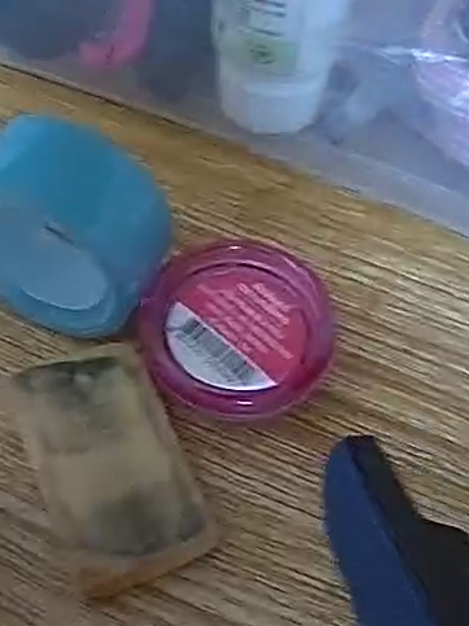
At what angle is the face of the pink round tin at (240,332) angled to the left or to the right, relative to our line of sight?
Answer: Right by 6°.
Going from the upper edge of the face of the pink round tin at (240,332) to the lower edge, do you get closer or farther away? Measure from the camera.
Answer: Closer.
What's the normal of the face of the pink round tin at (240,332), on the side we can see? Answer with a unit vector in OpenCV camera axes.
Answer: [0.07, -0.58, -0.81]
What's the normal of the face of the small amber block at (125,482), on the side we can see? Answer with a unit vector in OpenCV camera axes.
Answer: [0.12, -0.57, -0.81]
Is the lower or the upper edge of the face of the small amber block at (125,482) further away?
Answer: Upper.
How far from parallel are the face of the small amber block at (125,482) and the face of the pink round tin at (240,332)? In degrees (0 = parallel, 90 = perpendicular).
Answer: 3°.
